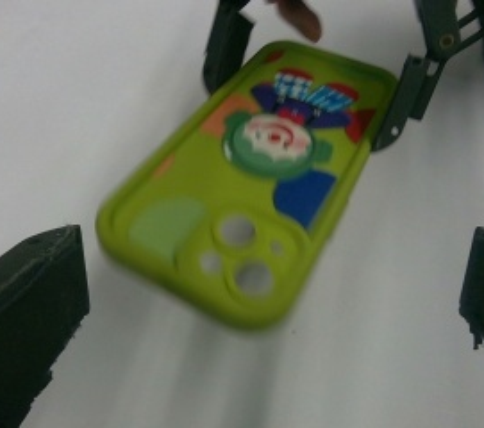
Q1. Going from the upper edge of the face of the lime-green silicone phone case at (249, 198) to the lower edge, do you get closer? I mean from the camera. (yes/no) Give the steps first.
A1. Normal (right, down, forward): x=0.03, y=-0.59, z=-0.81
Result: yes

